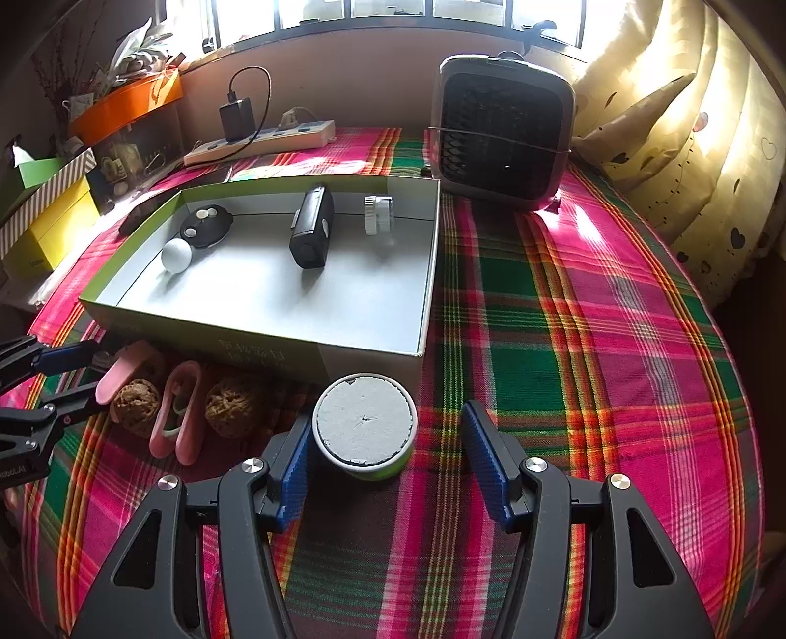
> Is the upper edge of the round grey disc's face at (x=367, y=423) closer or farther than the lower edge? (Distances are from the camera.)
Farther
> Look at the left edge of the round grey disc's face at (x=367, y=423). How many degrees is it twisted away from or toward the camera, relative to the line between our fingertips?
2° away
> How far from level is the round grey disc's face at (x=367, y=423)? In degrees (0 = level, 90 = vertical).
5°
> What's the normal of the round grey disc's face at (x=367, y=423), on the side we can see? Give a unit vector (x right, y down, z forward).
[-0.02, -0.58, -0.81]
